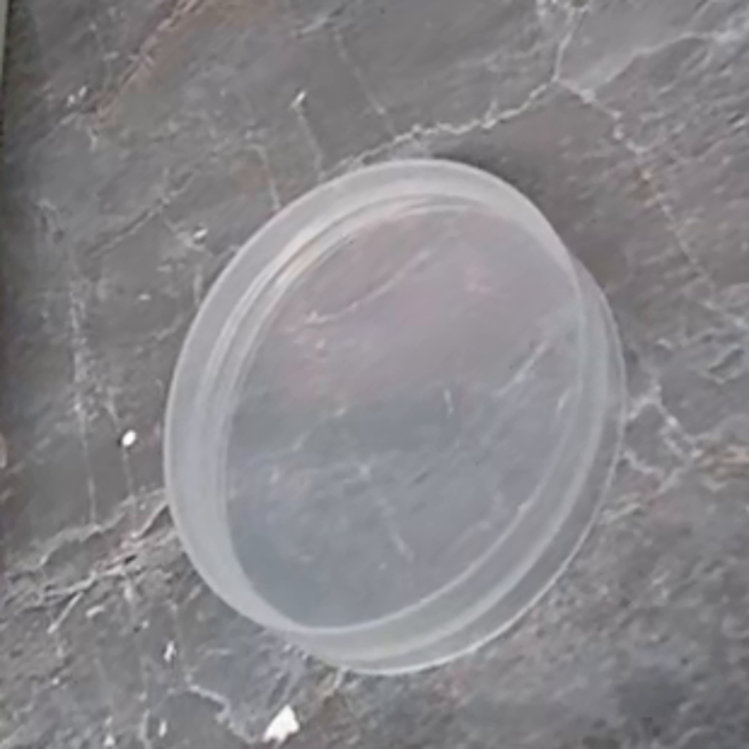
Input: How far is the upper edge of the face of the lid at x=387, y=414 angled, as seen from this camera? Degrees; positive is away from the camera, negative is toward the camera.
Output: 25
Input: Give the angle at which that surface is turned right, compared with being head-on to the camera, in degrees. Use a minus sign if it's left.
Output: -29
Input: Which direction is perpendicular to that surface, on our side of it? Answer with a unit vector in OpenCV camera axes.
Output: [-0.45, -0.40, -0.80]
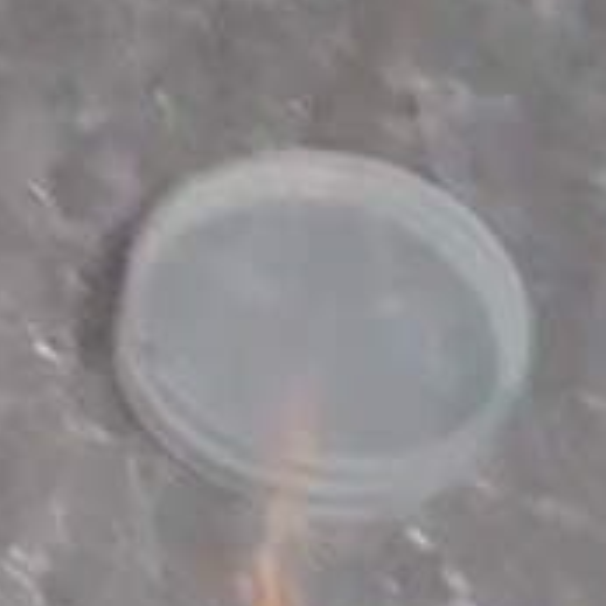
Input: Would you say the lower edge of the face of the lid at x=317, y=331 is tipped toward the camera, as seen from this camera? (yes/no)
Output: Yes
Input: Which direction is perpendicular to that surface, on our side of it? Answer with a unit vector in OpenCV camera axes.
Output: [0.19, -0.58, -0.79]
